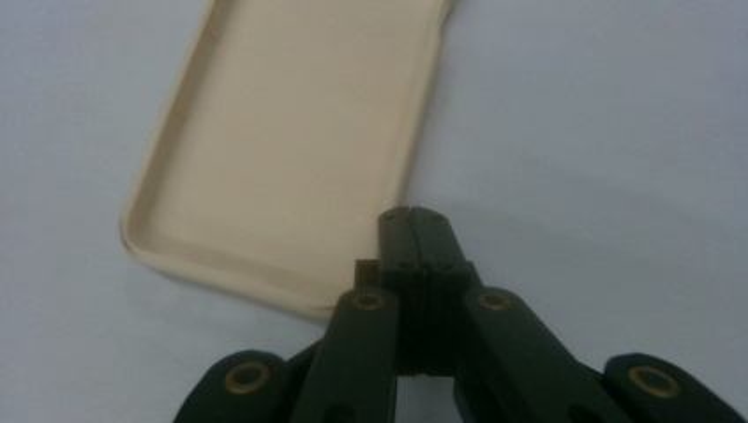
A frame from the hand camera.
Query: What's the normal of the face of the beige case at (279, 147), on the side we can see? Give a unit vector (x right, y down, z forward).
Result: [-0.11, -0.19, -0.97]
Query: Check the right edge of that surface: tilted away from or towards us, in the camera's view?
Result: towards
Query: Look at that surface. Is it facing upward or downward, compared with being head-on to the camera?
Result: up
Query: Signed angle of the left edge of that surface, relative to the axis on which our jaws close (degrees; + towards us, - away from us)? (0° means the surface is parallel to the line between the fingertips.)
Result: -7
